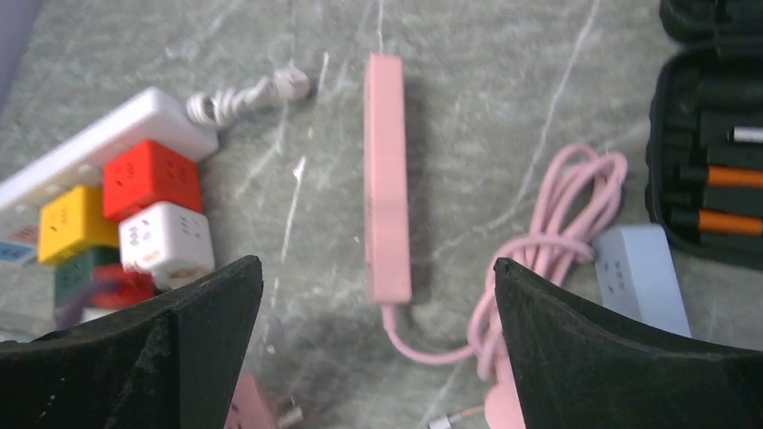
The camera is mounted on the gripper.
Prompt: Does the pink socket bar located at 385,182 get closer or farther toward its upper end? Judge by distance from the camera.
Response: farther

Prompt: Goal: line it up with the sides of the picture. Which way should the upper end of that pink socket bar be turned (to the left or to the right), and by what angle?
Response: turn it 1 deg to the right

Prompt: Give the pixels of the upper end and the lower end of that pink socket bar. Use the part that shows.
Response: 383,53 and 388,304

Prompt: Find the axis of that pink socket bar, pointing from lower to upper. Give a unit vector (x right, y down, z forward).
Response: (-0.01, -0.97, 0.25)

